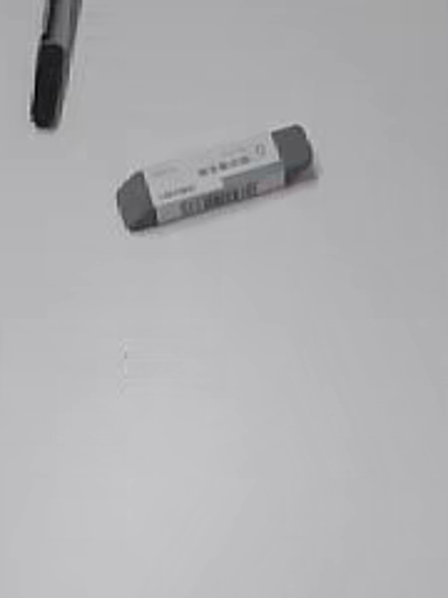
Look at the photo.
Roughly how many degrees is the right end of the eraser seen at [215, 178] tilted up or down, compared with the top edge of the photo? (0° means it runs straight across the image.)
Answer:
17 degrees up.
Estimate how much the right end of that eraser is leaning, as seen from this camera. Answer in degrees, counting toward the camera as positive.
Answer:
-8
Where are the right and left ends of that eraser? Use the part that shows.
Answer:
[311, 148] and [118, 207]
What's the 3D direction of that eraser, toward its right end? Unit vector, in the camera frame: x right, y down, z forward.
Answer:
(0.95, -0.30, 0.11)
